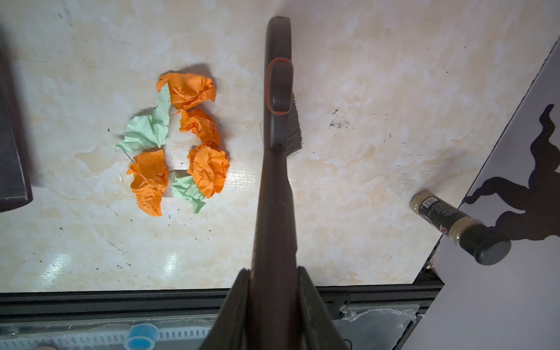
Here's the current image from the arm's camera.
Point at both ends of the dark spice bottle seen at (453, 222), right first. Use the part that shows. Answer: (503, 258) and (414, 195)
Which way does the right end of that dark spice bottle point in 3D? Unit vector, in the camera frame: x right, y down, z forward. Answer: (0.18, 0.44, -0.88)
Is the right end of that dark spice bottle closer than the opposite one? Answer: Yes
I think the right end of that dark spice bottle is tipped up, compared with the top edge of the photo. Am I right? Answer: No
